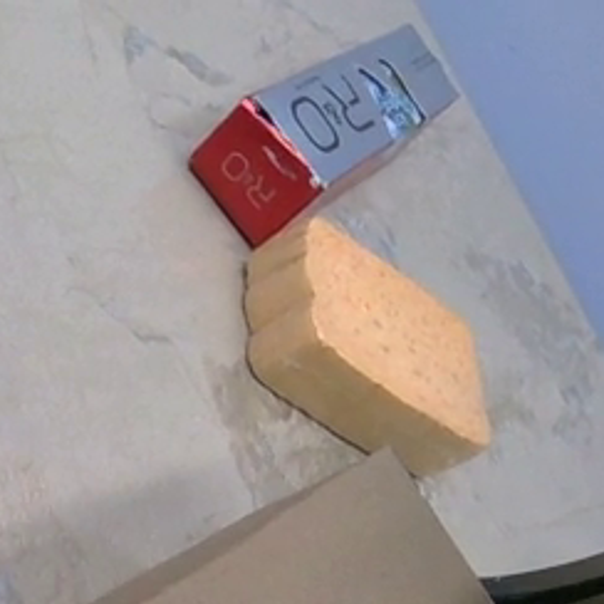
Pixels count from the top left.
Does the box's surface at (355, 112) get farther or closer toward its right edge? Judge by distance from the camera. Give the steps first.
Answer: Normal (right, down, forward): [0.73, -0.50, -0.48]
Result: Farther.
